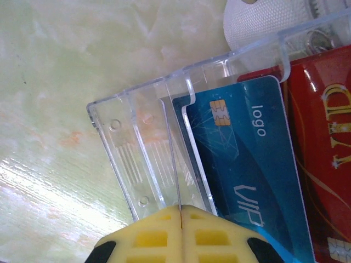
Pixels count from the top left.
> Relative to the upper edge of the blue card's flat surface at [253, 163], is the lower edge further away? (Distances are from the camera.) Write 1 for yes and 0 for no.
1
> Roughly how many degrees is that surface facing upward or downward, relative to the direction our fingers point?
down by 6°
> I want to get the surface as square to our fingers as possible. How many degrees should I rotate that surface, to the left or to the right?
turn it right by 43°
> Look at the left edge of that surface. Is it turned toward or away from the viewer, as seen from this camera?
away
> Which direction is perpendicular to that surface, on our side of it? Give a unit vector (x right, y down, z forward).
(-0.68, 0.39, -0.62)
